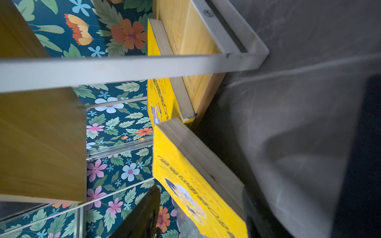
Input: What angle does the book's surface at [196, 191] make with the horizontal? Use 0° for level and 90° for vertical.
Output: 26 deg
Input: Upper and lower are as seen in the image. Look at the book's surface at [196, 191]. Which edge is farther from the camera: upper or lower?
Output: the lower edge
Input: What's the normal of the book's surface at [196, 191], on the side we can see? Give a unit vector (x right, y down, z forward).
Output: (-0.66, 0.48, -0.58)
